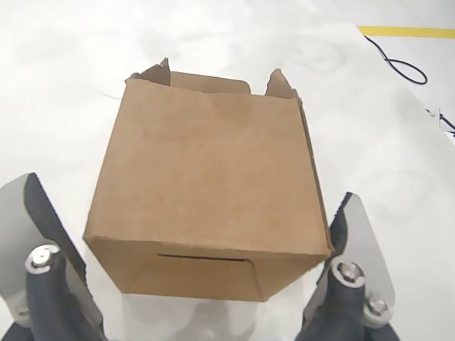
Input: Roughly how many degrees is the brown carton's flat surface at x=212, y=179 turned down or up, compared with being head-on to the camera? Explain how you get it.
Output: Normal (right, down, forward): [0.11, -0.60, -0.79]
Result: Up by 35 degrees
